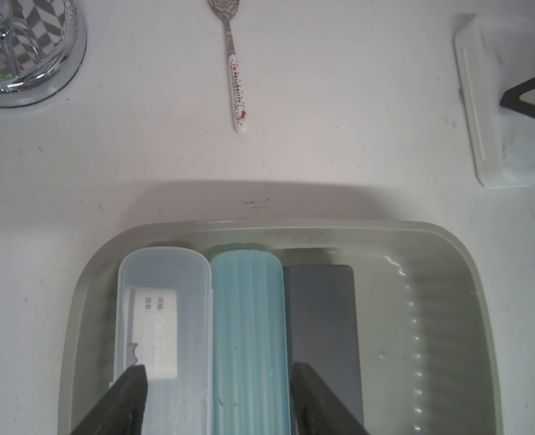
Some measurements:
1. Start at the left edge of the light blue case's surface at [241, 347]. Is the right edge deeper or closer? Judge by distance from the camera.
deeper
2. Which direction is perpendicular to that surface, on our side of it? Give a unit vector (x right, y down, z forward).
[0.59, -0.15, -0.80]
